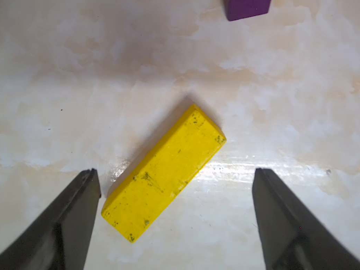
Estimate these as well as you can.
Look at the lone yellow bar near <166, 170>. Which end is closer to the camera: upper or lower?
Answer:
upper
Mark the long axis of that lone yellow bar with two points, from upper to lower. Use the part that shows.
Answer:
<211, 119> and <113, 232>
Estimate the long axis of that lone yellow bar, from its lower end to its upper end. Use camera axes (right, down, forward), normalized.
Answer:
x=0.68, y=-0.69, z=-0.25
